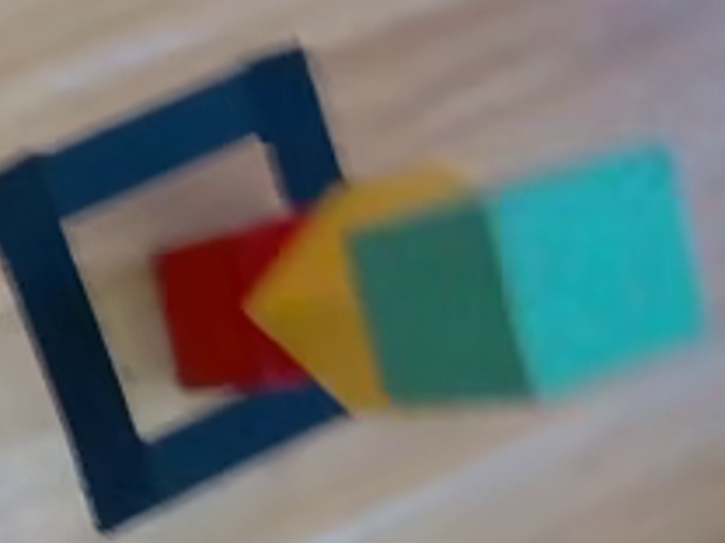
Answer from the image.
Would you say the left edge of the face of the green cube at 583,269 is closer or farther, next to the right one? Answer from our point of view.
closer
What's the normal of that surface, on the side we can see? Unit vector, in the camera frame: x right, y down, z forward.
(0.53, -0.05, -0.84)
